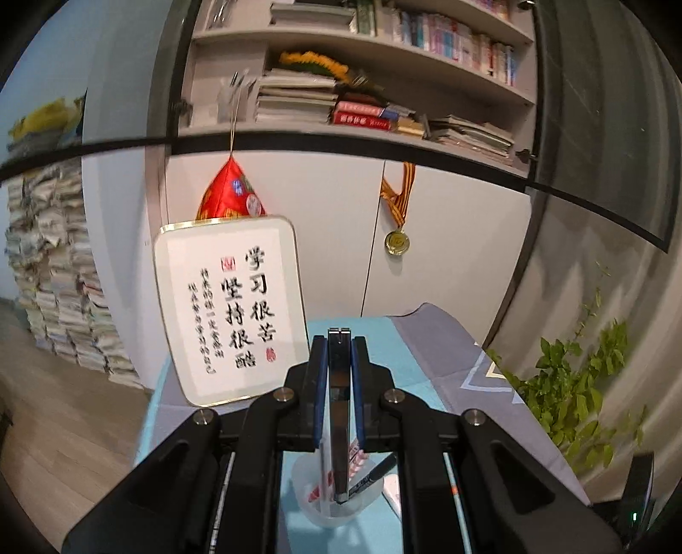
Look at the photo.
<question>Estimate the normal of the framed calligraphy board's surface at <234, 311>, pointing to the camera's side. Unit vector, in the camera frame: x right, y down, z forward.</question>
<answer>[0.47, 0.03, -0.88]</answer>
